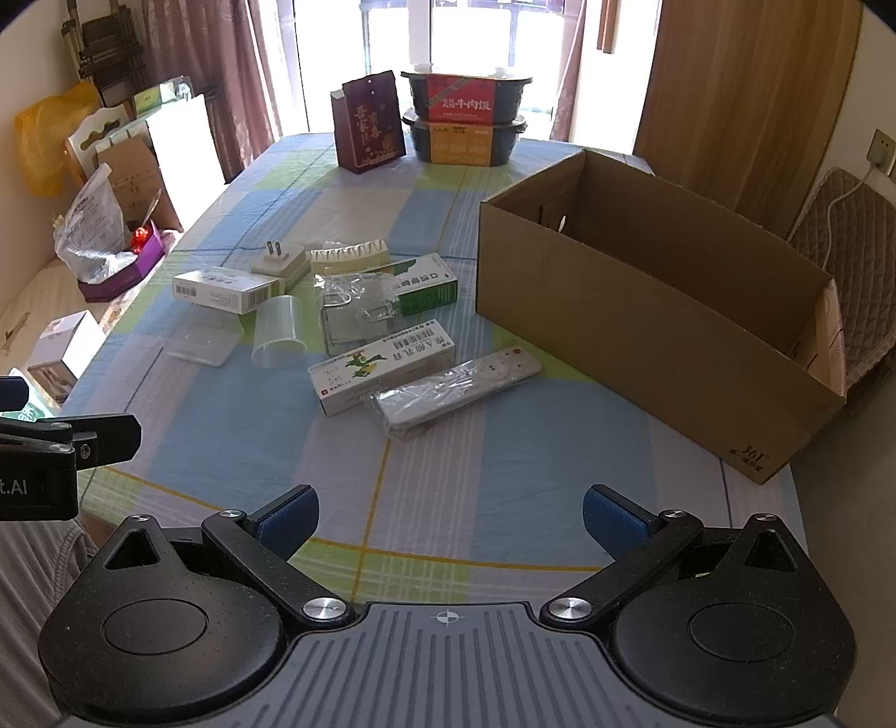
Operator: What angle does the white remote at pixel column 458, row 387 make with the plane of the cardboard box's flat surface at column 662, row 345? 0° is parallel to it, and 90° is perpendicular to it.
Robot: 70 deg.
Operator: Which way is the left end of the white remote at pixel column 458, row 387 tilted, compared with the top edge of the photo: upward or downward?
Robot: Downward.
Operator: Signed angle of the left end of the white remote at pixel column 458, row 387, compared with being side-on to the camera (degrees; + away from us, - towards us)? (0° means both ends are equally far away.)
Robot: -26
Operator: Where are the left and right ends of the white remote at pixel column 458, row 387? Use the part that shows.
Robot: column 380, row 420 and column 537, row 355
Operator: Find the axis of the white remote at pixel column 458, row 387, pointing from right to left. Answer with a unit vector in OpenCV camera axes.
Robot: x=-0.85, y=0.32, z=-0.42
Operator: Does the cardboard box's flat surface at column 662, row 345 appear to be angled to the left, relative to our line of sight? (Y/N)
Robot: Y
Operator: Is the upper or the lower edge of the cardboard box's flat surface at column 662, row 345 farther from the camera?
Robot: The lower edge.
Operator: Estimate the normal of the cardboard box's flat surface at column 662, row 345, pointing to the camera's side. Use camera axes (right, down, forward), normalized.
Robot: x=-0.64, y=0.59, z=-0.49
